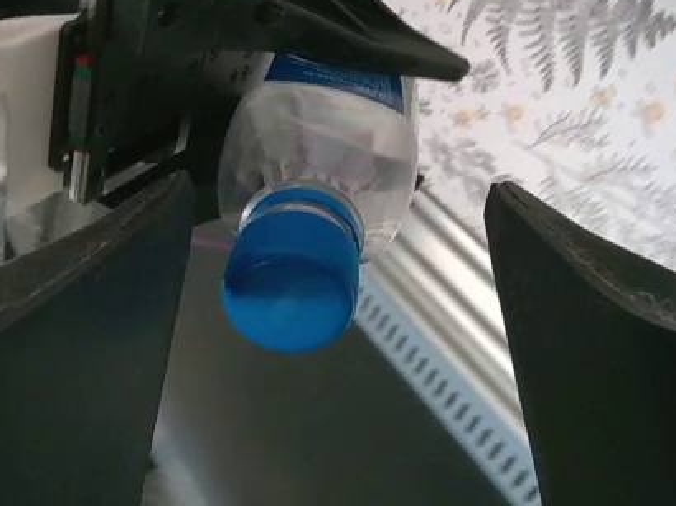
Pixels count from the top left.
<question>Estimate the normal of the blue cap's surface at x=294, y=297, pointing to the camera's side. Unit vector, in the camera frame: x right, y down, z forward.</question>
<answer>(-0.12, 0.46, -0.88)</answer>
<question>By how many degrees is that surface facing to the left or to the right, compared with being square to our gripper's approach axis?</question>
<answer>Left by 7 degrees.</answer>
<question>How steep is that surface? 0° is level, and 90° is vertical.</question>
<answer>39 degrees.</answer>
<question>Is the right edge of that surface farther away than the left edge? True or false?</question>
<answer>False.</answer>
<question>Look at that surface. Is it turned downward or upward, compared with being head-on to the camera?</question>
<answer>Down.</answer>
